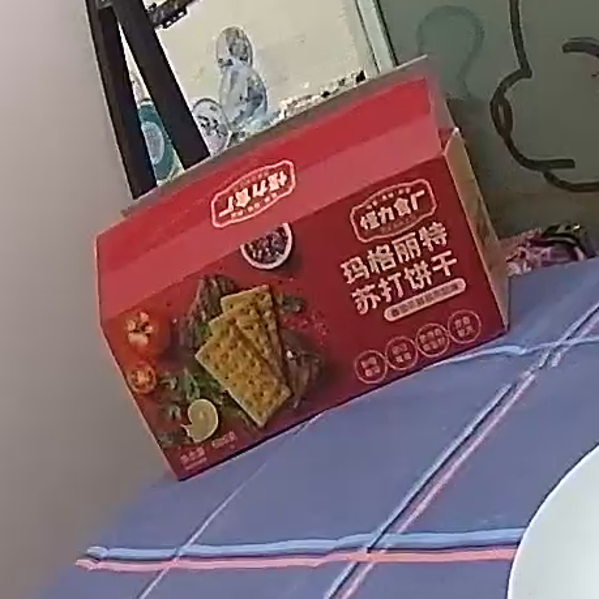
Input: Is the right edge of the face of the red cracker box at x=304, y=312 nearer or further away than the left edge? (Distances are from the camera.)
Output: nearer
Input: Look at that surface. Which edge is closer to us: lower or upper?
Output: the upper edge
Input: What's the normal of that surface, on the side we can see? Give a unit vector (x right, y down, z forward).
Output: (-0.20, 0.26, -0.94)
